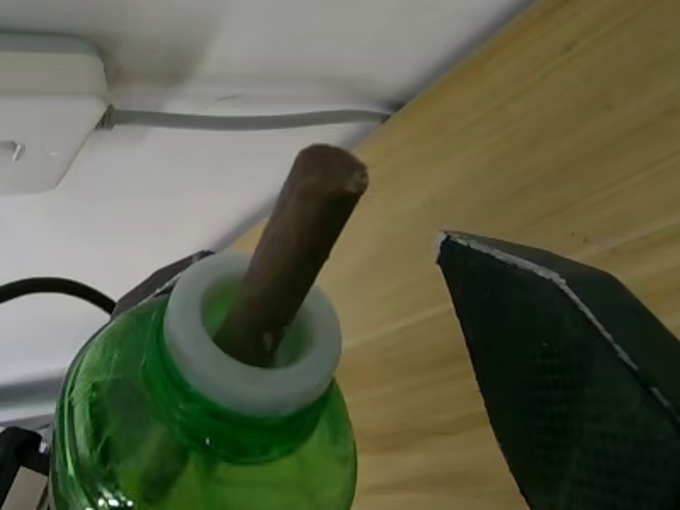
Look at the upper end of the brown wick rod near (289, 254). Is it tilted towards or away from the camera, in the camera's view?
Towards.
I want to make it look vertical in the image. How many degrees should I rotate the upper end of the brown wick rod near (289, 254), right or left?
Turn it 25° left.
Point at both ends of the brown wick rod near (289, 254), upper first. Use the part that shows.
(338, 147) and (240, 361)
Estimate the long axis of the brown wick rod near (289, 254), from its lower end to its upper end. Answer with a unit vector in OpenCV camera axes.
[0.39, -0.79, -0.47]
